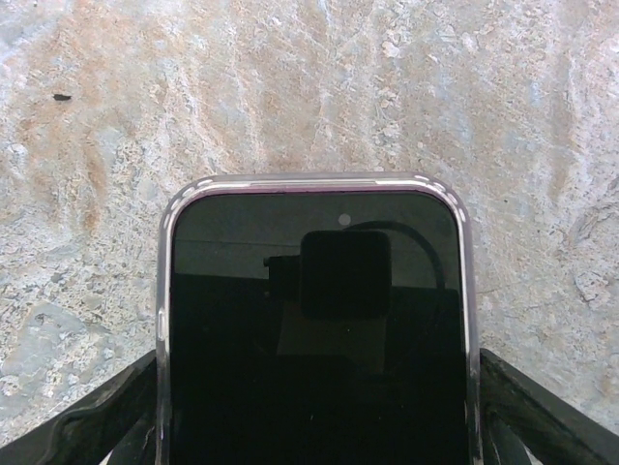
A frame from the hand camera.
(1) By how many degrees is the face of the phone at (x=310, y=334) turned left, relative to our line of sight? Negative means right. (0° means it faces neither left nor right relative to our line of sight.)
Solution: 1
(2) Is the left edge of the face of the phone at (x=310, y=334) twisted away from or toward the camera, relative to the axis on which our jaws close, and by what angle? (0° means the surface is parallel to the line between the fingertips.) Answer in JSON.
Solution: {"direction": "none", "degrees": 0}
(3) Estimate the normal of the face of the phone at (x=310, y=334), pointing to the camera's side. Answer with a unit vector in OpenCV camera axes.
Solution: x=-0.02, y=-0.14, z=-0.99
